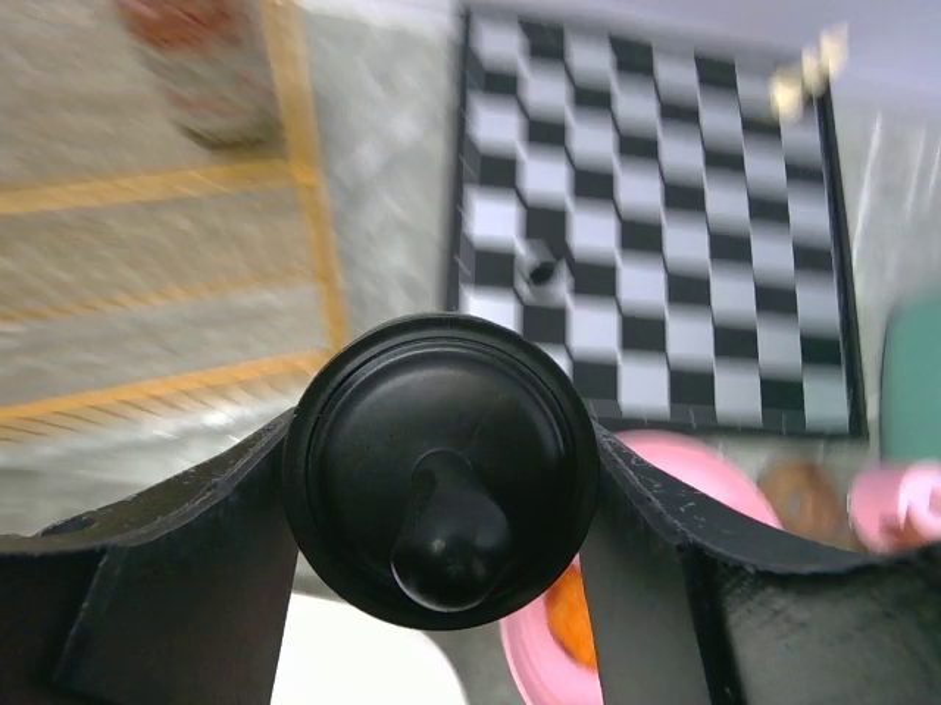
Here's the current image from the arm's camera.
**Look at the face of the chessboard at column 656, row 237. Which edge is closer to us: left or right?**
Left

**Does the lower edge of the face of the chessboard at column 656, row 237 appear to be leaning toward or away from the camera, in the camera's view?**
Toward

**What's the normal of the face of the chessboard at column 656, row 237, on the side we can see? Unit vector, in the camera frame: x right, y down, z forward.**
(0.18, -0.21, -0.96)

